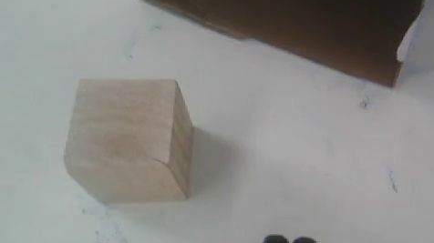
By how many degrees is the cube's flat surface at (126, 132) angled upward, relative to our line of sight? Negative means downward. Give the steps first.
Normal (right, down, forward): x=-0.09, y=-0.51, z=-0.85
Result: 31
